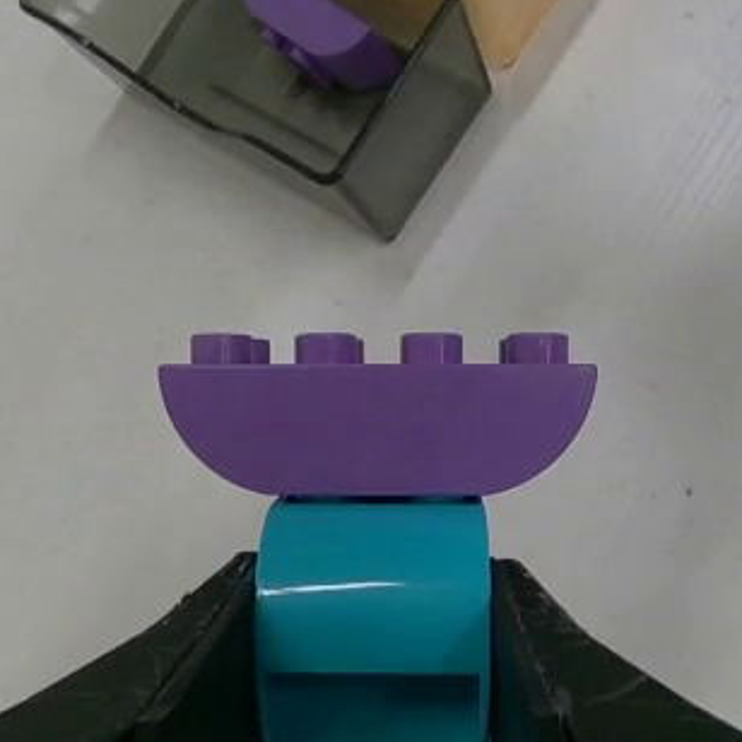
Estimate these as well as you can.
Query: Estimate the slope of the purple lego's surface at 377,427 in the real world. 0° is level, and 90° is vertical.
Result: 26 deg.
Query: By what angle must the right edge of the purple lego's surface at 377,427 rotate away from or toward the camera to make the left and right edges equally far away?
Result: Turn it 3 deg away from the camera.
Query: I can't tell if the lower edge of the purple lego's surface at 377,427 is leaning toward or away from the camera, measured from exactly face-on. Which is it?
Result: Away.
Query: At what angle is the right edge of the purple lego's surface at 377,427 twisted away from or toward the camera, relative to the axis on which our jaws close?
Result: 1 deg toward.
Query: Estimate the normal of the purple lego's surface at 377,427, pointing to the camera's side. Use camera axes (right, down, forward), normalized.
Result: x=-0.06, y=0.09, z=-0.99
